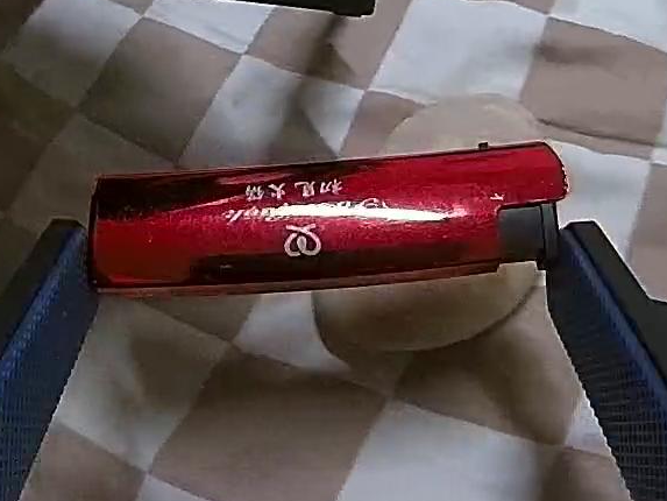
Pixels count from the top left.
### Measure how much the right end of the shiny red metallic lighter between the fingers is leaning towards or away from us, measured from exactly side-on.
away from us by 1 degree

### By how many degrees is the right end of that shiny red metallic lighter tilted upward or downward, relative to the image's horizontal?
upward by 7 degrees

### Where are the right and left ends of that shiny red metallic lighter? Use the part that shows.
(567, 189) and (89, 249)

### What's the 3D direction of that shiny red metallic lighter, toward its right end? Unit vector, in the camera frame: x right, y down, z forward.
(0.99, -0.13, 0.02)

